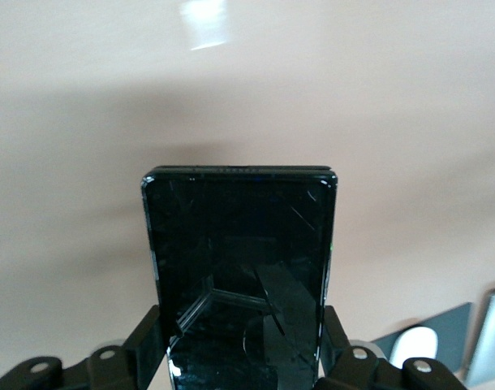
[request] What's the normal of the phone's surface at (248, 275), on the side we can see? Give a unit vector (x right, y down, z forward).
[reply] [-0.14, 0.32, -0.94]
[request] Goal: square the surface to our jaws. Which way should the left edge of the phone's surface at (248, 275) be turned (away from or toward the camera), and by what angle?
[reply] turn it 6 degrees toward the camera
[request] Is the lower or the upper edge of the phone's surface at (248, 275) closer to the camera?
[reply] the upper edge
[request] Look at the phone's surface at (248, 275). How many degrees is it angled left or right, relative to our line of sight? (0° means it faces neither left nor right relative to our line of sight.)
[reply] 9 degrees left
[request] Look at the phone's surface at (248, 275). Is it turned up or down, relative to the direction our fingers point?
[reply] down
